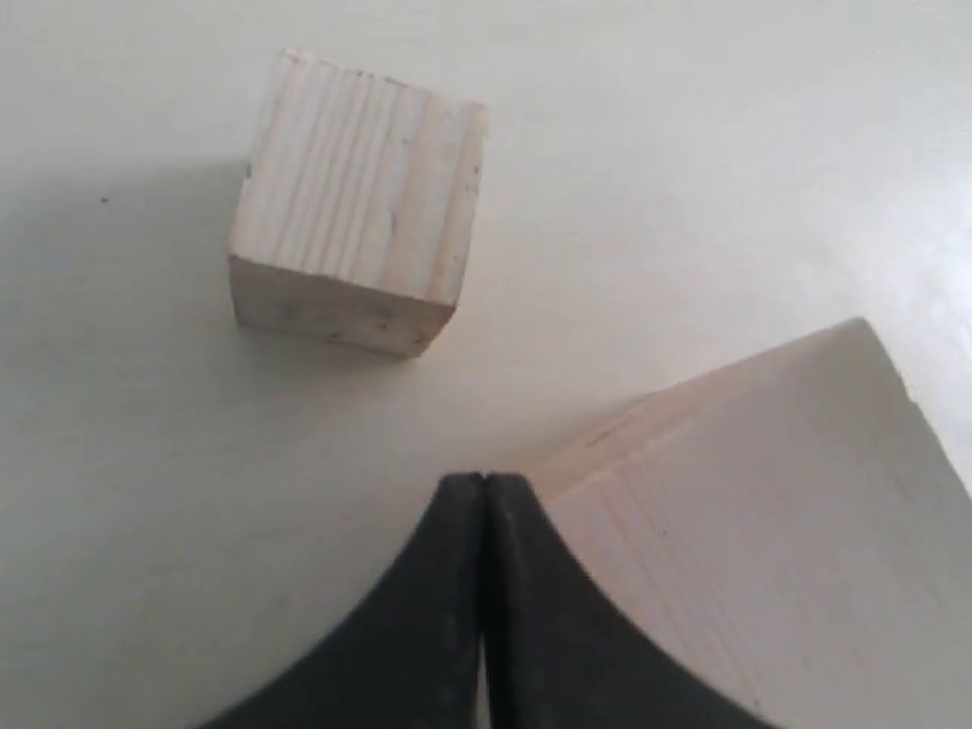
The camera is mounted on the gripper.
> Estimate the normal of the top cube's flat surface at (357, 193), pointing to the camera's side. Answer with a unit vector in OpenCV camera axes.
(0.26, -0.22, -0.94)
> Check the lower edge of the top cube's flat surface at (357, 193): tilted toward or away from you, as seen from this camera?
Toward
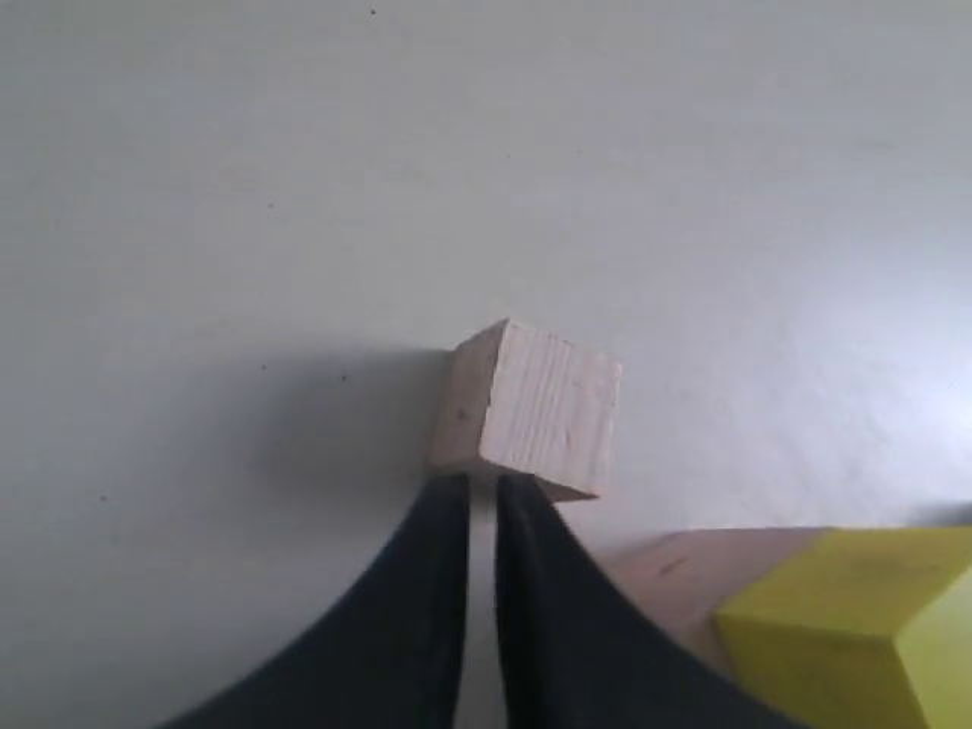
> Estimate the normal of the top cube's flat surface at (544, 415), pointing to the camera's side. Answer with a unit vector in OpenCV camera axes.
(0.42, -0.23, -0.88)
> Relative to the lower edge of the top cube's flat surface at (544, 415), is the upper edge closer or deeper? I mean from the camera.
Deeper
